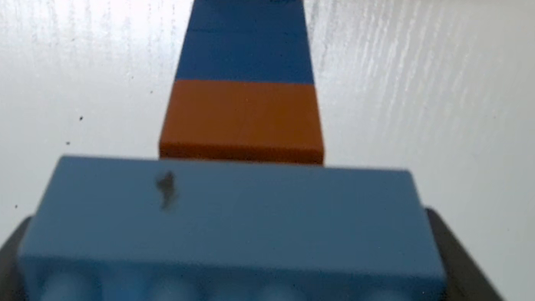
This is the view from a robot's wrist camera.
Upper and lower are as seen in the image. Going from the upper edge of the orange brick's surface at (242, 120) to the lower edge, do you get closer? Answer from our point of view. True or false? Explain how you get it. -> Normal (right, down, forward): [0.05, -0.75, -0.66]
Result: true
